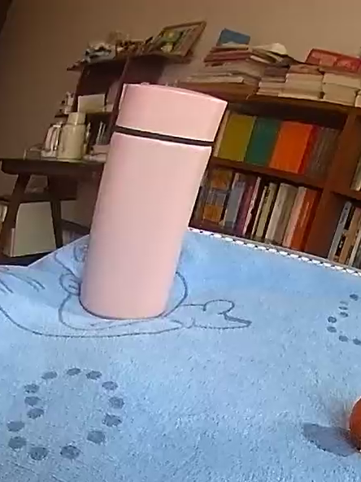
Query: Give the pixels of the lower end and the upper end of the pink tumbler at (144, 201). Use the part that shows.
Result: (113, 318) and (185, 89)
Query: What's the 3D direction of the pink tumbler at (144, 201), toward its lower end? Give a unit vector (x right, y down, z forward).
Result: (-0.27, 0.93, 0.27)
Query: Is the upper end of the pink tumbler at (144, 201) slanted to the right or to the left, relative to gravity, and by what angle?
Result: 5 degrees right
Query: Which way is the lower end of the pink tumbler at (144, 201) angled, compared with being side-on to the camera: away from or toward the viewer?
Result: away
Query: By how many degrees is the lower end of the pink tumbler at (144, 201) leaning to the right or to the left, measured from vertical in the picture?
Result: 18 degrees left
